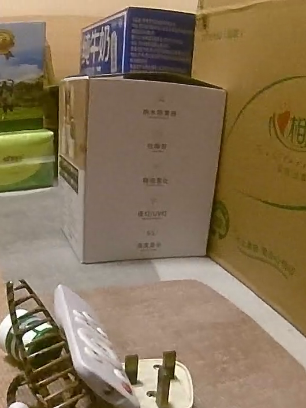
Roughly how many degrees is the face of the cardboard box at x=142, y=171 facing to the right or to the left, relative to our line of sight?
19° right
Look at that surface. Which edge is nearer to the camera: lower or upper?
upper
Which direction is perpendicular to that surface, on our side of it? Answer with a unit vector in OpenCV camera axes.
[0.34, 0.26, -0.90]
